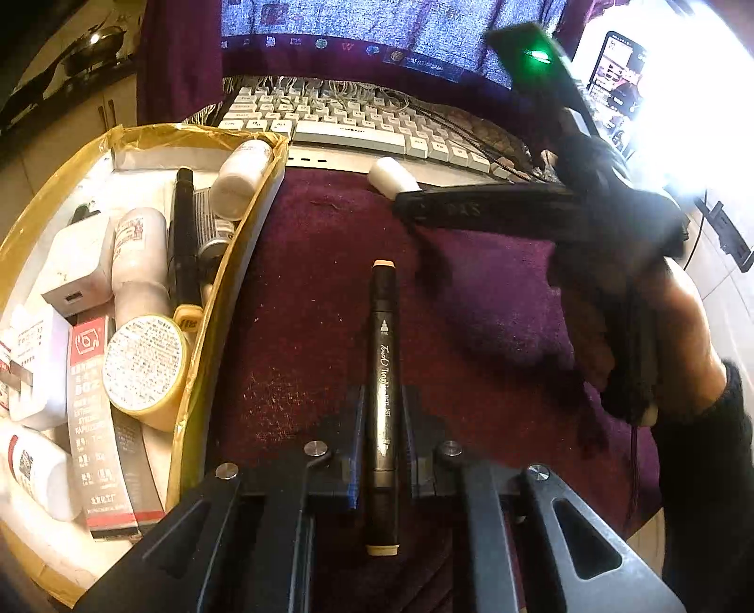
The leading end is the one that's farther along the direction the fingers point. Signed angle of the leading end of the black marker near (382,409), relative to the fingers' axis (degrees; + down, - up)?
-40
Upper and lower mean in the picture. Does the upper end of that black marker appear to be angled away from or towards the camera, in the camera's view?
away
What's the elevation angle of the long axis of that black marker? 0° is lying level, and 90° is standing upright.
2 degrees
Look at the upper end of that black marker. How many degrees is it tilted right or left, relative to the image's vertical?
1 degree right
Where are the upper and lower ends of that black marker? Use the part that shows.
(384,260) and (379,555)
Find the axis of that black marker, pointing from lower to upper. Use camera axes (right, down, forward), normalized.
[0.02, -0.80, 0.60]
